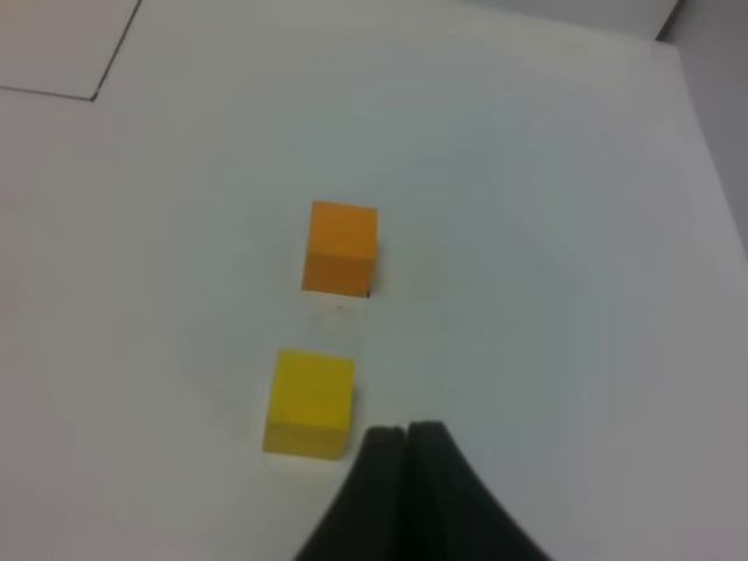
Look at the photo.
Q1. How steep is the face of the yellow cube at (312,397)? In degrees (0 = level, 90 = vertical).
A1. 7°

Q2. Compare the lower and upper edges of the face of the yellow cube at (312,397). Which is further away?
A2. upper

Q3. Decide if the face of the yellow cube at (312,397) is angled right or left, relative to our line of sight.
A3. right

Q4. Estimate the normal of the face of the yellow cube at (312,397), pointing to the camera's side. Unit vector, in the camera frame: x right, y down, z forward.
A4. [0.24, -0.50, -0.83]

